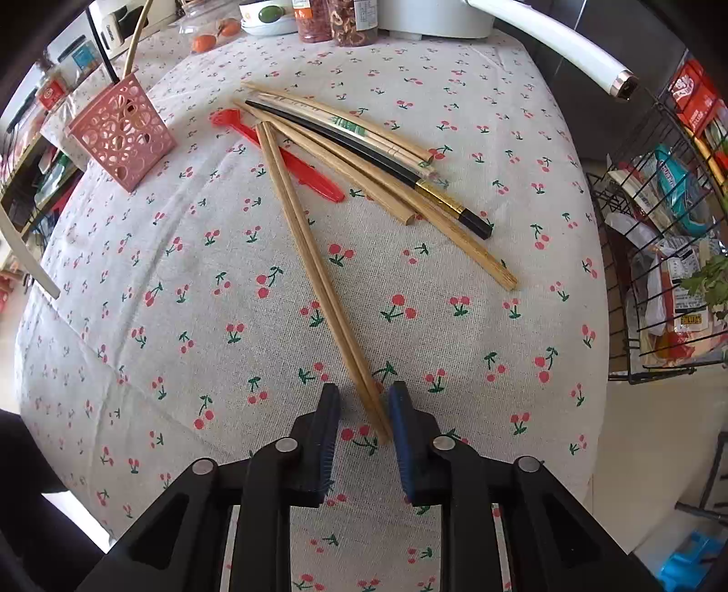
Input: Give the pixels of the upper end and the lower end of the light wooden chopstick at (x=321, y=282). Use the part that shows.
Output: (x=260, y=123) and (x=389, y=441)
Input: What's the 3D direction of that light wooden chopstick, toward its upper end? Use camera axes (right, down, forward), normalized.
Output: [-0.40, -0.86, 0.33]
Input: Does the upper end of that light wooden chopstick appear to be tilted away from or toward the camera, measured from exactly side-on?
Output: away
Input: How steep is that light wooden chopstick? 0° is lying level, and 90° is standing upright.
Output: 0 degrees
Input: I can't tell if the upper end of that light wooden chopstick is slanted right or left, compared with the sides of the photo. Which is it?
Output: left
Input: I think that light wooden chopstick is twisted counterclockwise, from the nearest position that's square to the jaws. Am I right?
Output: yes
